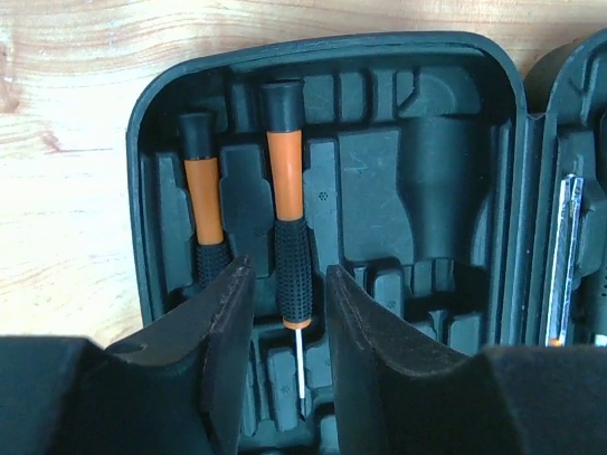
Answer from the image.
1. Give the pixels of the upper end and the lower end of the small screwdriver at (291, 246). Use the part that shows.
(279, 81) and (304, 418)
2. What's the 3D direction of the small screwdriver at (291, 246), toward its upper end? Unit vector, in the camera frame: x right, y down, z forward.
[-0.06, -0.93, -0.37]
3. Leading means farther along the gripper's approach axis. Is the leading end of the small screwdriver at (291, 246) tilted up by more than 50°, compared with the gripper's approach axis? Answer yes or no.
Yes.
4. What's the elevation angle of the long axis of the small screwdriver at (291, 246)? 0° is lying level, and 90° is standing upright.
3°.
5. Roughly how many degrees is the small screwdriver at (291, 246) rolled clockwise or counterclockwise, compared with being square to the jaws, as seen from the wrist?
Counterclockwise by 6°.
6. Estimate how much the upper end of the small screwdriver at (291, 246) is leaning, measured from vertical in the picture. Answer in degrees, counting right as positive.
-4
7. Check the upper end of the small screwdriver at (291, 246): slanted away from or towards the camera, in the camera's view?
Towards the camera.
